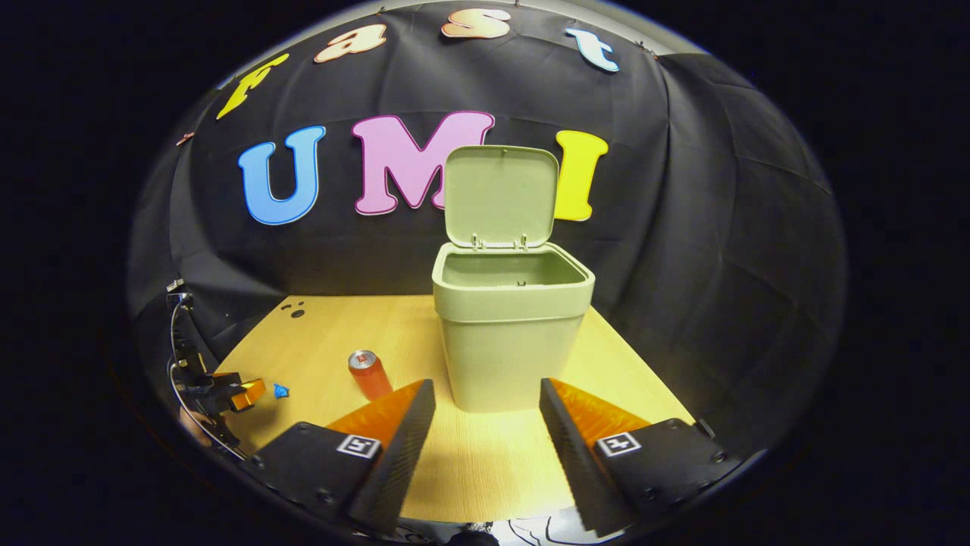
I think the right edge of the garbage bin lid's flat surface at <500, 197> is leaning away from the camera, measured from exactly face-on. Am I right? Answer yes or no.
yes

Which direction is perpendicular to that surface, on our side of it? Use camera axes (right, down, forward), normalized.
[0.09, 0.44, -0.89]

